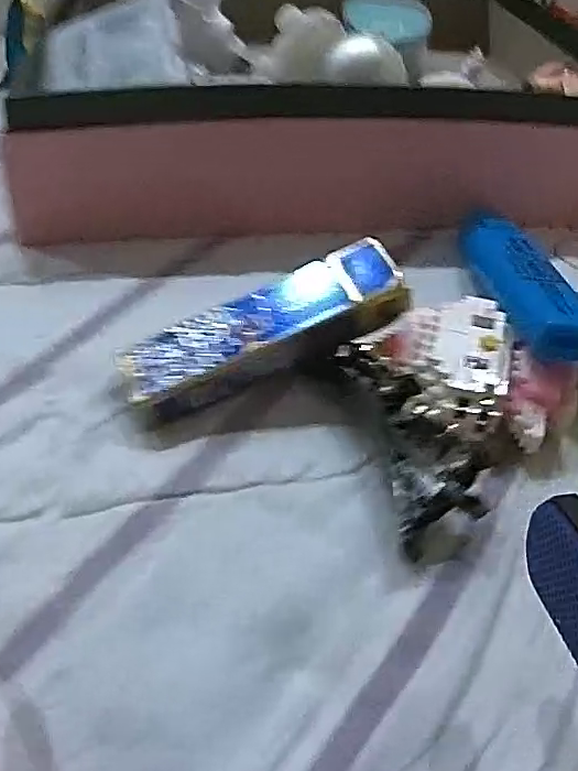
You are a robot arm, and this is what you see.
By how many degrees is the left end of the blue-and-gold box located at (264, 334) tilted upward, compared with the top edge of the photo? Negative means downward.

-26

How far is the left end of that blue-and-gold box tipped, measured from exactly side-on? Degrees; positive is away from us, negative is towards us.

-4

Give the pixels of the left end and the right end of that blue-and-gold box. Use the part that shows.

(127, 399) and (400, 269)

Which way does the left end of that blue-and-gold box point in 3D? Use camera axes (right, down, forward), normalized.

x=-0.90, y=0.43, z=-0.07

